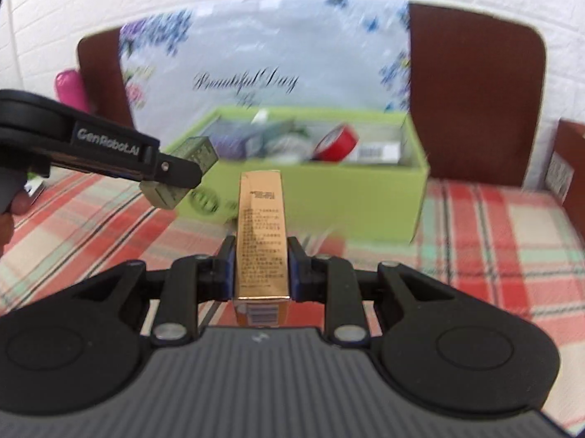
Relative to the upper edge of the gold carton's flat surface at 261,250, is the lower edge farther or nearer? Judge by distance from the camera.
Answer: nearer
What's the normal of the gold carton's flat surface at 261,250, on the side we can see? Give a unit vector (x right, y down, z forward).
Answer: [0.01, -0.65, -0.76]
